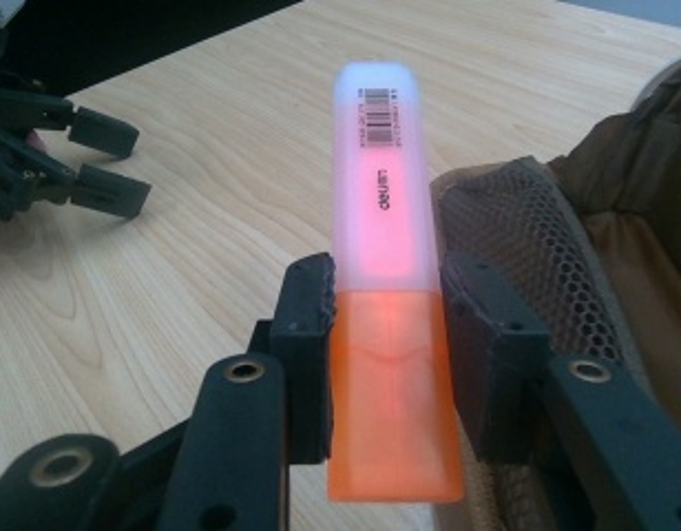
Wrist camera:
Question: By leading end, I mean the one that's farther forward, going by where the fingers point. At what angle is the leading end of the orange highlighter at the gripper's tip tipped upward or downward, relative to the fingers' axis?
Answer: 43° upward

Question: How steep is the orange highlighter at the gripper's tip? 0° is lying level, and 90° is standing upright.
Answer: 14°

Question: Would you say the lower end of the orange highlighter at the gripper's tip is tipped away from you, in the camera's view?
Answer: no

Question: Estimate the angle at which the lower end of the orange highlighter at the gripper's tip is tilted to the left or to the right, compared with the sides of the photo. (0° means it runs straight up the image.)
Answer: 3° to the right

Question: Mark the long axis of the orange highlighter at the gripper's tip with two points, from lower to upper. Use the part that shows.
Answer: (394, 503) and (374, 61)

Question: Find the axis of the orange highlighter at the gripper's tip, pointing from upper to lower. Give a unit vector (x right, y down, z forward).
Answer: [0.00, 0.87, -0.48]

